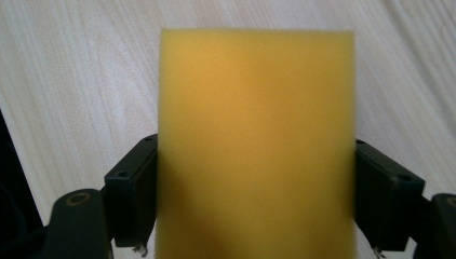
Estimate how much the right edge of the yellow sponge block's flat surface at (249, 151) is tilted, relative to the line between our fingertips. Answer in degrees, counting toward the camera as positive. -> 1
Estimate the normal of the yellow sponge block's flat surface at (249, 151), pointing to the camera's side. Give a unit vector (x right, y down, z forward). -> (0.00, 0.06, -1.00)
